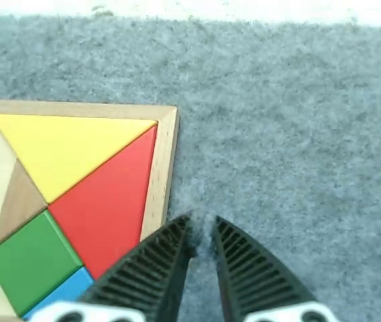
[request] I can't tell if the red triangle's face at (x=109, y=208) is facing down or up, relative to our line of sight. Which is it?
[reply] Up
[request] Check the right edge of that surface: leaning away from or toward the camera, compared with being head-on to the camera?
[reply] Toward
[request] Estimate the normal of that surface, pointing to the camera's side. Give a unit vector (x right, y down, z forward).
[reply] (-0.12, -0.33, -0.94)
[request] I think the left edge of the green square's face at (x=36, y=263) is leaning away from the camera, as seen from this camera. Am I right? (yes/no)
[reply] Yes
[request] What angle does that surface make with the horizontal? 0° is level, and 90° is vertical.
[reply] 0 degrees
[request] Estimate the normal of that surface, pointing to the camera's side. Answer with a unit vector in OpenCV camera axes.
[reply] (-0.14, -0.33, -0.93)
